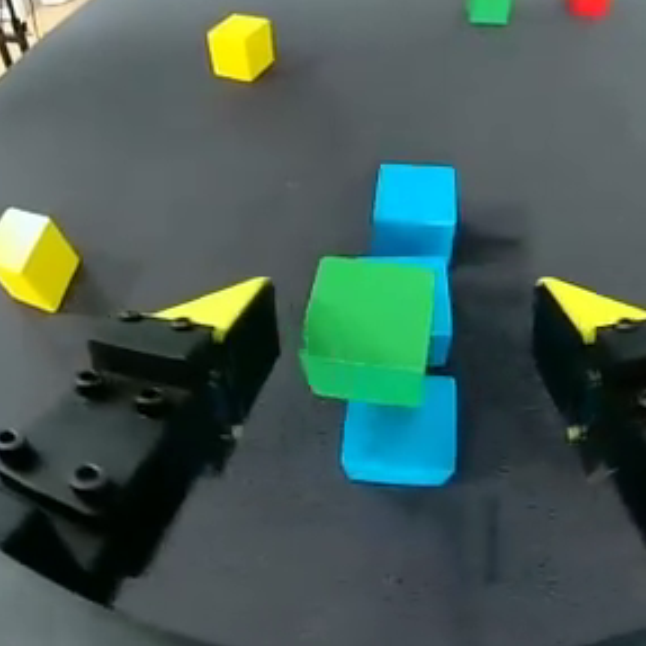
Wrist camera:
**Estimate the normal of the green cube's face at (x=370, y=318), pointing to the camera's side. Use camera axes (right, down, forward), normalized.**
[-0.10, -0.49, -0.86]

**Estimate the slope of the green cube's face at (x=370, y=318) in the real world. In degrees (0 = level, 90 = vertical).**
2°

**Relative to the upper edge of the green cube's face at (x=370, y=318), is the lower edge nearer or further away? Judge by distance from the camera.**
nearer

